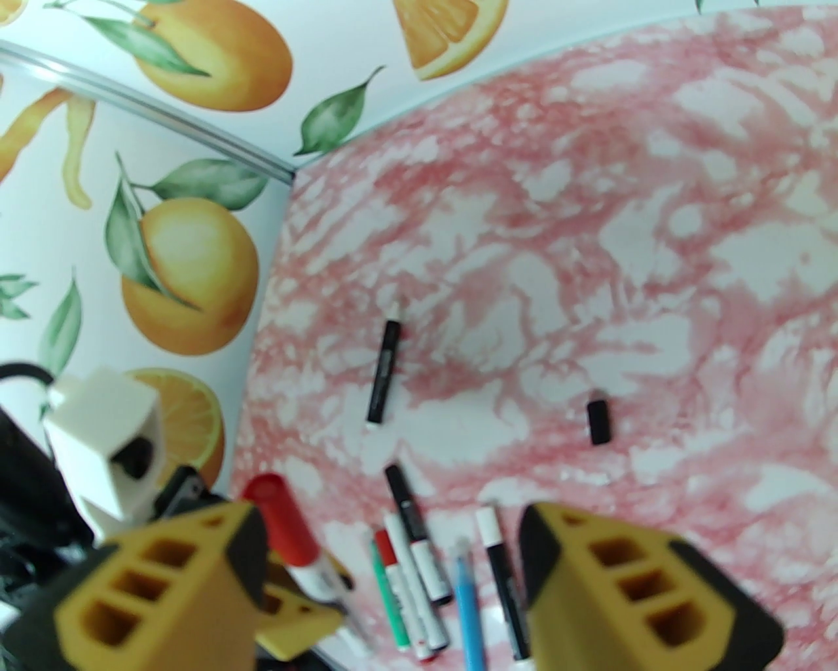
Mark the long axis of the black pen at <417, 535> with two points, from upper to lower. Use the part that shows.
<391, 464> and <443, 604>
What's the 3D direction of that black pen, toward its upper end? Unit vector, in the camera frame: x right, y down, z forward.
x=-0.33, y=-0.74, z=0.58
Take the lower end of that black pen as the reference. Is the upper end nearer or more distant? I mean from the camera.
more distant
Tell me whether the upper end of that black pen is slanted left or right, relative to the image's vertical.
left
